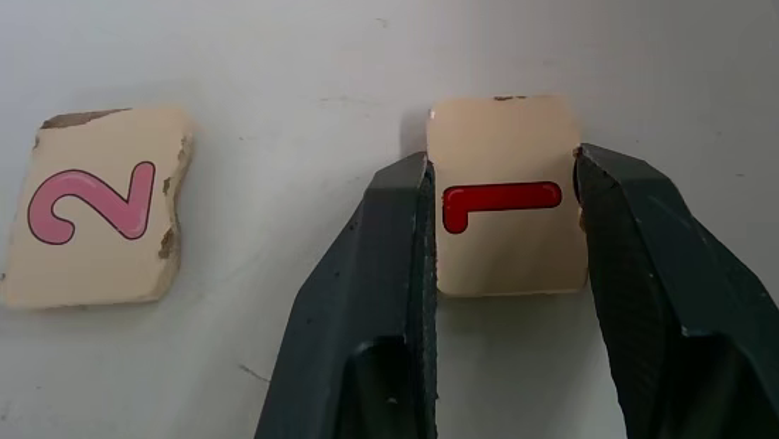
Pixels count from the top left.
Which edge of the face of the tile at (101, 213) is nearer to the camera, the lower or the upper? The lower edge
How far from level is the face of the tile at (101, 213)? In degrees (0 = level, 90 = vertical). 2 degrees
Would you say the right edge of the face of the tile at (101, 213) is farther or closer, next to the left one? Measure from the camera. Closer
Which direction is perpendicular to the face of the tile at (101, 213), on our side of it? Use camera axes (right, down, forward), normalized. [-0.08, -0.24, -0.97]
